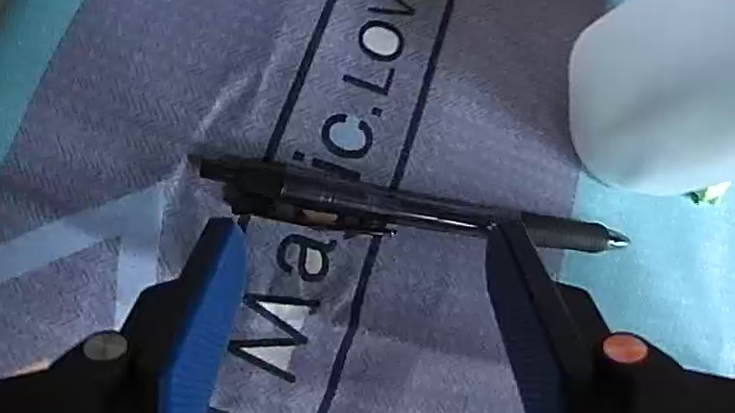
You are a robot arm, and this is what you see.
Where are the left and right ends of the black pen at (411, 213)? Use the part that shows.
(194, 180) and (628, 234)
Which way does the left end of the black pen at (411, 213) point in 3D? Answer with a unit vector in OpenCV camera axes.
(-0.95, -0.13, -0.28)
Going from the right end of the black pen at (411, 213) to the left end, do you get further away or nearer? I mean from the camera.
Nearer
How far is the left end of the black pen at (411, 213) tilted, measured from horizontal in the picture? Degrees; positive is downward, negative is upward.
-7
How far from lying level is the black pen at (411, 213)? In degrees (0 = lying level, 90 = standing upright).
1 degree
